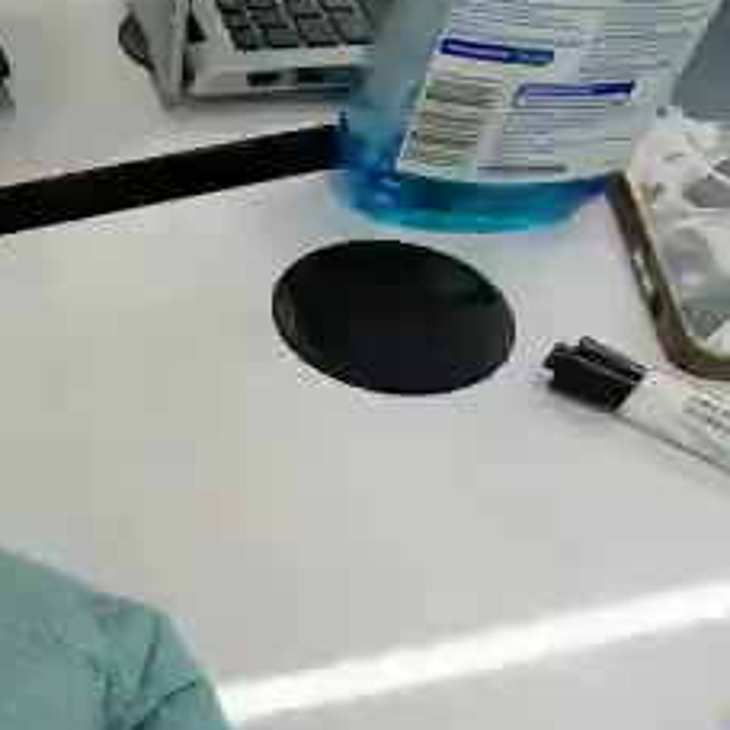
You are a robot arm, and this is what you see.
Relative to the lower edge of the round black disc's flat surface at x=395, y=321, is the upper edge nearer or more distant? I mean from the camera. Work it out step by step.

Normal (right, down, forward): [0.30, -0.73, -0.62]
Result: More distant.

